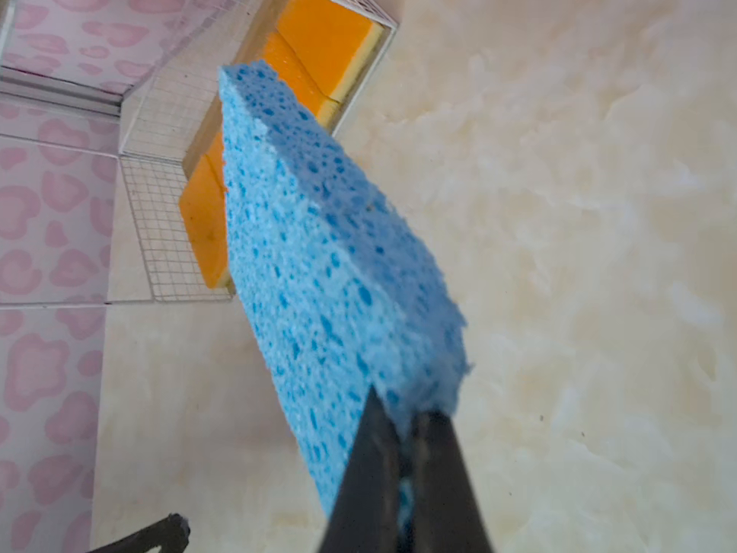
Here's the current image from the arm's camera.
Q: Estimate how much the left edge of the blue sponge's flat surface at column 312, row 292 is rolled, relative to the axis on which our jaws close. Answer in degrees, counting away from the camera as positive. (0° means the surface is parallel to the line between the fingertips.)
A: 55
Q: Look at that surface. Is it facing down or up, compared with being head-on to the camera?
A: Down.
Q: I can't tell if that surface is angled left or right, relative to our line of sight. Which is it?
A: Left.
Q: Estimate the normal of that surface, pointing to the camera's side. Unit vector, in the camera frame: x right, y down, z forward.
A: (-0.85, 0.20, -0.49)
